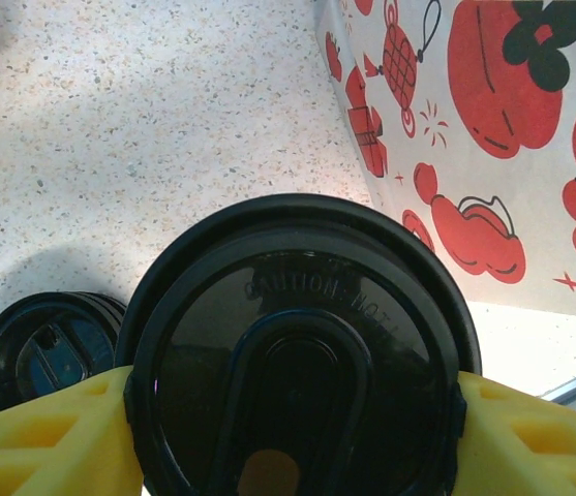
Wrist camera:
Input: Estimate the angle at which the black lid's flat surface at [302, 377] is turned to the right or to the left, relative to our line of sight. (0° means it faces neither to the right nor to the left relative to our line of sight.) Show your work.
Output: Normal (right, down, forward): x=-0.01, y=0.02, z=-1.00
Result: 2° to the right
